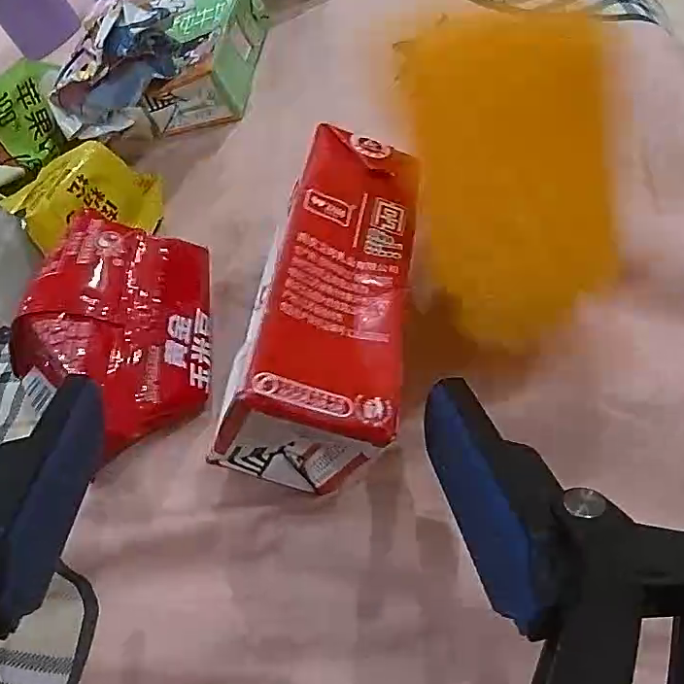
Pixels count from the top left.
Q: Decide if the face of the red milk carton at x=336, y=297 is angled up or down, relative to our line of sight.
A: up
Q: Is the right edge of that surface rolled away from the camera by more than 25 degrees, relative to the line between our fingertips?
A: nope
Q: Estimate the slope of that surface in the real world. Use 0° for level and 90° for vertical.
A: 40 degrees
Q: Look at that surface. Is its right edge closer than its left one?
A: nope
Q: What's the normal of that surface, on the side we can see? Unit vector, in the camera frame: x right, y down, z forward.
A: x=0.35, y=-0.45, z=-0.82
